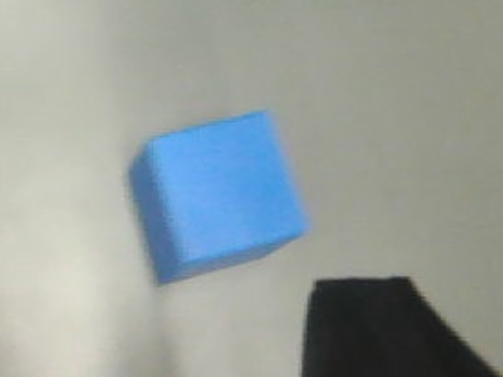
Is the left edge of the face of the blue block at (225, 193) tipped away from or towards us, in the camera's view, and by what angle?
Towards by 16°
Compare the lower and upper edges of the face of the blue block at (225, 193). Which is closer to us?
Lower
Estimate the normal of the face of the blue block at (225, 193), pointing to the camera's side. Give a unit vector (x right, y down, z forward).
[0.29, -0.25, -0.92]
